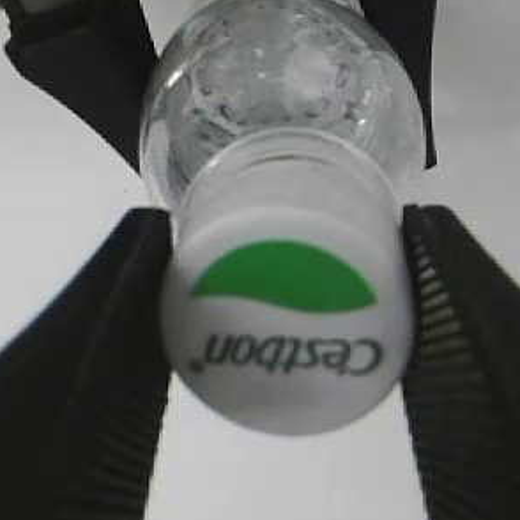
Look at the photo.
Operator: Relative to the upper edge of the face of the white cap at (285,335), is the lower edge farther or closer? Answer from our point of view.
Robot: Farther.
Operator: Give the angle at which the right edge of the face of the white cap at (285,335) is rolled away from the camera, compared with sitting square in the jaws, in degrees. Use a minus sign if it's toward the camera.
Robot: -6
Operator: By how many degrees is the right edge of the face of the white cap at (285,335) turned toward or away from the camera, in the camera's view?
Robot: Toward by 6 degrees.
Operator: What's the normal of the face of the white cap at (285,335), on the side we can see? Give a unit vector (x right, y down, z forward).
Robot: (-0.11, 0.44, -0.89)
